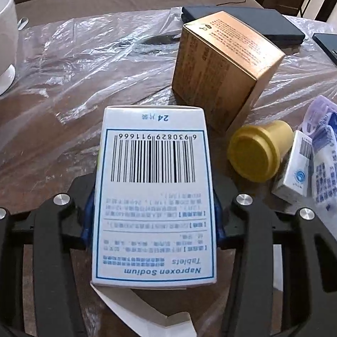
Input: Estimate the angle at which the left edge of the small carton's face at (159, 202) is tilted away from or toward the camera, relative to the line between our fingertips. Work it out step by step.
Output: Normal (right, down, forward): [0.05, -0.29, -0.96]
Line between the fingertips: [1.00, -0.01, 0.09]
Result: 2 degrees away from the camera.
